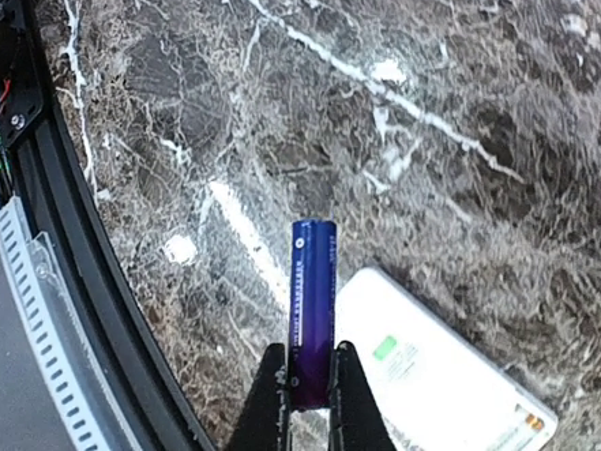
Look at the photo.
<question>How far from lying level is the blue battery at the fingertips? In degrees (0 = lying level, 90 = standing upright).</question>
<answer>2 degrees</answer>
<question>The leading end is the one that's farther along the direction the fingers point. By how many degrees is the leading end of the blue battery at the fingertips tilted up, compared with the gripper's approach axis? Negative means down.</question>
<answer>46</answer>
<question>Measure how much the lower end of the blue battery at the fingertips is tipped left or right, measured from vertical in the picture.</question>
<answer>left by 3 degrees</answer>
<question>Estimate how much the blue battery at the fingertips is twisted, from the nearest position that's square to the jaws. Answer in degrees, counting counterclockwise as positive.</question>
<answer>-5</answer>
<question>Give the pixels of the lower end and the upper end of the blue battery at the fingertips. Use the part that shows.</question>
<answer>(307, 410) and (317, 220)</answer>
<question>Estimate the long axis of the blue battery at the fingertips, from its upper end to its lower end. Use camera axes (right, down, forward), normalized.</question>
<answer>[-0.06, 0.99, -0.10]</answer>
